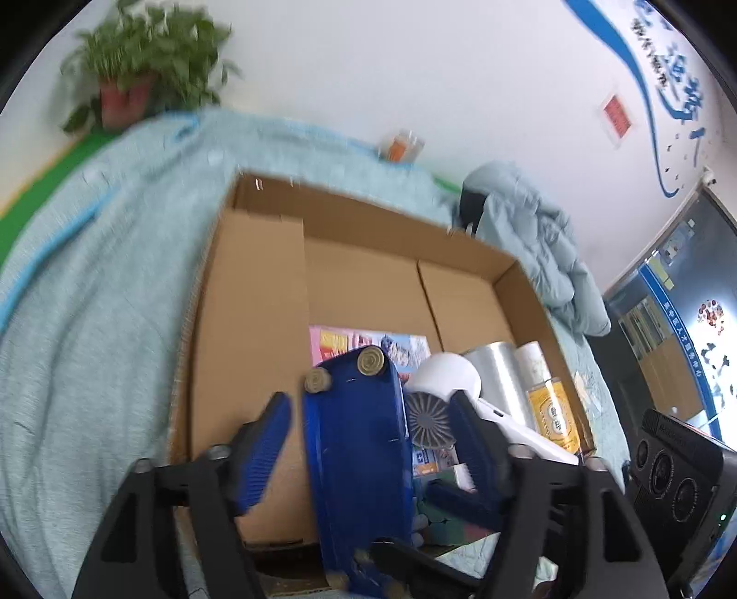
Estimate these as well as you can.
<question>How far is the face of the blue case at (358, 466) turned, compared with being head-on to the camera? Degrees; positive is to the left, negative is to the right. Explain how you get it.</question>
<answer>Normal (right, down, forward): (-0.55, -0.42, -0.72)
Result: 35</answer>
